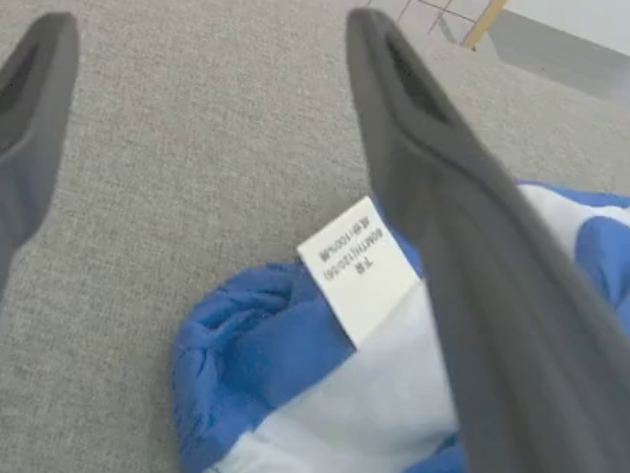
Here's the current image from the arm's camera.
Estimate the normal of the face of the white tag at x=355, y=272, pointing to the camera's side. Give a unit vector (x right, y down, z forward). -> x=0.43, y=-0.11, z=-0.90
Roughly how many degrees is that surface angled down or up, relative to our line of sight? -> up by 5 degrees
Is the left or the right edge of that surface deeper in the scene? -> right
